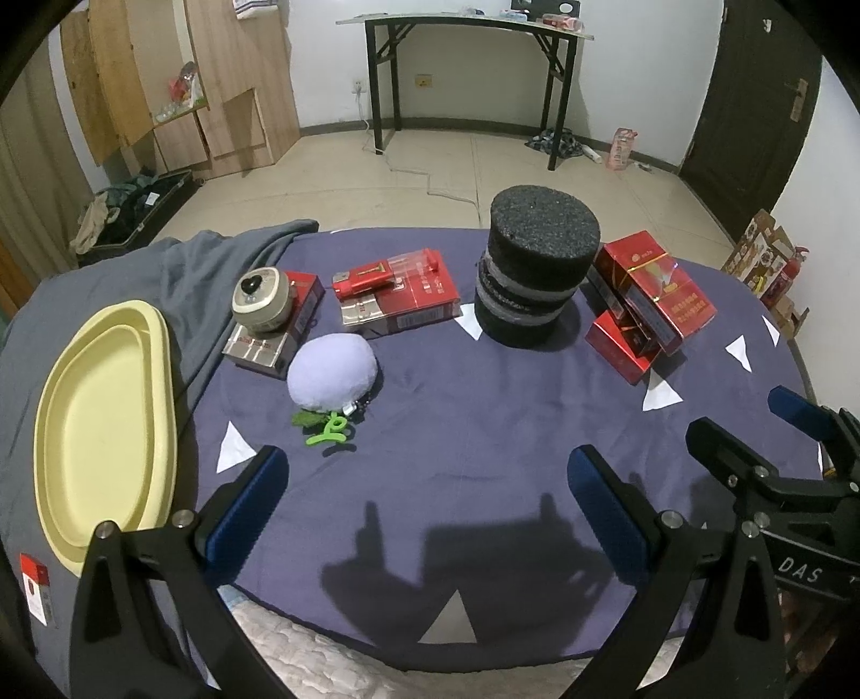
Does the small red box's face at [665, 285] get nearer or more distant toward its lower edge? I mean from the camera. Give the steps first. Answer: Normal (right, down, forward): (-0.03, -0.49, -0.87)
Result: nearer
